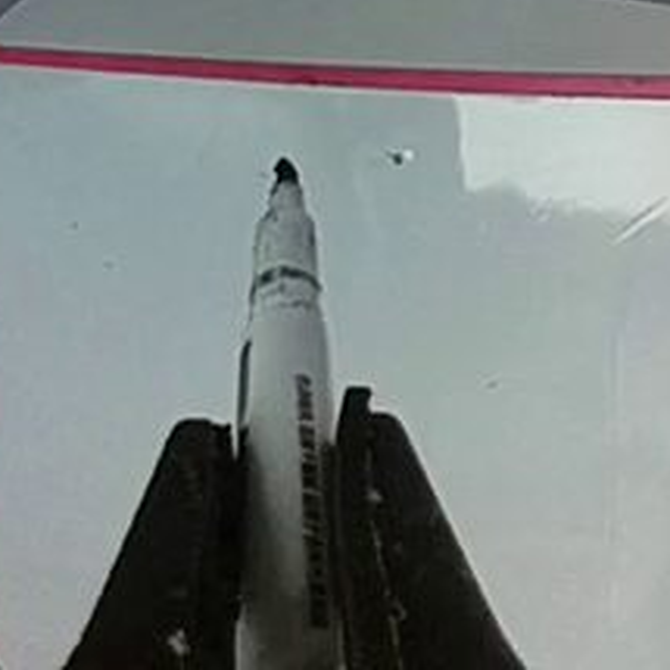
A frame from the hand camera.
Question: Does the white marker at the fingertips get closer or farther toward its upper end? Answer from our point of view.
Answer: Farther.

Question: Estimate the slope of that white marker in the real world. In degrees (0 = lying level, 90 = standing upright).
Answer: 14 deg.

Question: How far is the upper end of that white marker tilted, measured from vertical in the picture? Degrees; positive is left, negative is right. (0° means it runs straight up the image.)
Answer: -1

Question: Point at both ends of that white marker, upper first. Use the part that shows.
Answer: [290, 160] and [283, 668]

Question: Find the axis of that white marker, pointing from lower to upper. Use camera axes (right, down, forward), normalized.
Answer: [-0.03, -0.61, 0.79]

